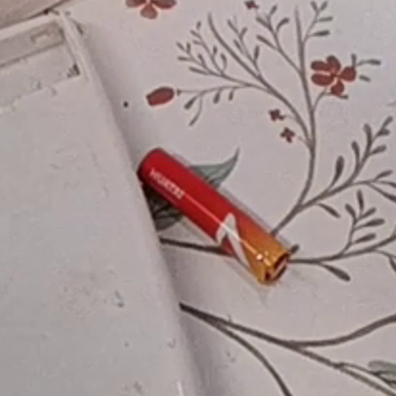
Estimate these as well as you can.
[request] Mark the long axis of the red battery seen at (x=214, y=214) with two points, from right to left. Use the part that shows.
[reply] (x=280, y=273) and (x=144, y=158)
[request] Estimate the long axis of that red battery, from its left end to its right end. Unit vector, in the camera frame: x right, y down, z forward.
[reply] x=0.74, y=0.58, z=-0.34
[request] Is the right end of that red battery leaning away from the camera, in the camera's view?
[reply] No
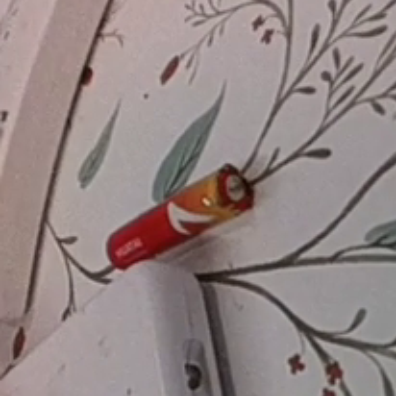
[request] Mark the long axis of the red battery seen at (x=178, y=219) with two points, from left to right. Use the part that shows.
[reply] (x=108, y=260) and (x=249, y=182)
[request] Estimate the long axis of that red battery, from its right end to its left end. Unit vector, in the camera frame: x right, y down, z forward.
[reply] x=-0.66, y=0.33, z=0.68
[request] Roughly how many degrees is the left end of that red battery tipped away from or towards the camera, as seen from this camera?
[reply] 46 degrees away
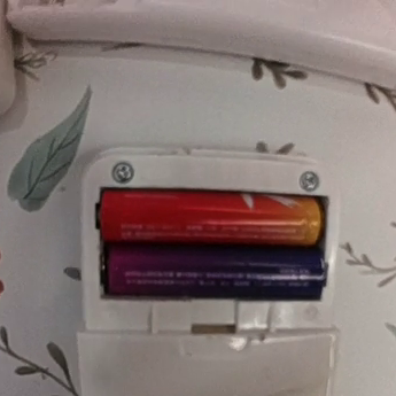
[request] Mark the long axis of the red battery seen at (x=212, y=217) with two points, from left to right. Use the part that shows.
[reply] (x=100, y=216) and (x=324, y=222)
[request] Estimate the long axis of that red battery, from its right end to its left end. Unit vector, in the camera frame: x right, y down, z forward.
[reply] x=-1.00, y=-0.03, z=-0.06
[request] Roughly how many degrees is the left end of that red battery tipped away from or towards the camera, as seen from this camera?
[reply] 6 degrees towards
